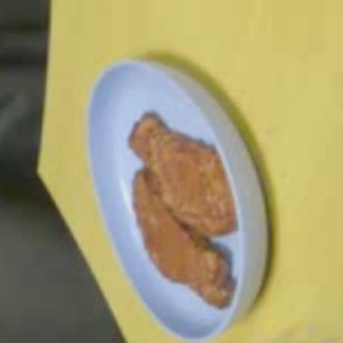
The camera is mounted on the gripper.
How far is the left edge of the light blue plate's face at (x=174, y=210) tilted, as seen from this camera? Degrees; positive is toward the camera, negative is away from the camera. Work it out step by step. Normal (right, down, forward): [-0.86, 0.07, -0.51]
Result: -60
